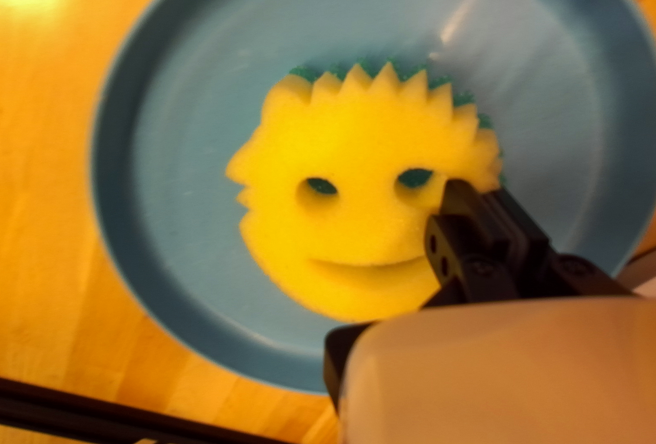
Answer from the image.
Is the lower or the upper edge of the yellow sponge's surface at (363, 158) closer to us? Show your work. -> Normal (right, down, forward): (-0.04, 0.48, -0.88)
Result: Upper
